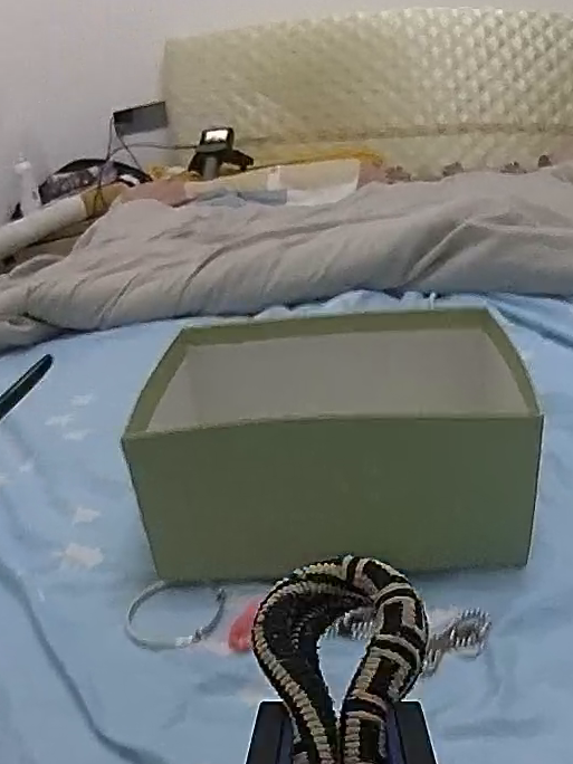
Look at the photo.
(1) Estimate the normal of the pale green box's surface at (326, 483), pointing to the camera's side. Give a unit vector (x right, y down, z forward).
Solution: (-0.09, 0.39, -0.92)
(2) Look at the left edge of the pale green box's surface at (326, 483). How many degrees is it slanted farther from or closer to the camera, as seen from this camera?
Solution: 3 degrees farther.
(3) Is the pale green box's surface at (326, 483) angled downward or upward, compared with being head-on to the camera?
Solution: Down.
